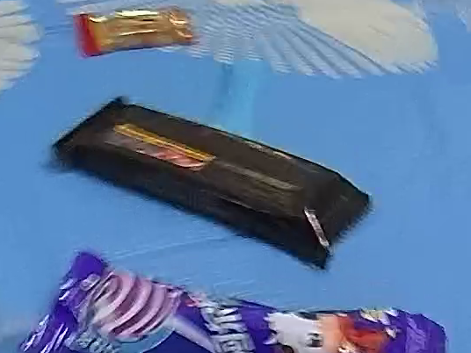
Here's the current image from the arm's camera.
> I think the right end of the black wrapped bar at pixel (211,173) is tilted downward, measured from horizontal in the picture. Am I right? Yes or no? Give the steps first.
Ends: right (359,235); left (59,121)
Result: yes
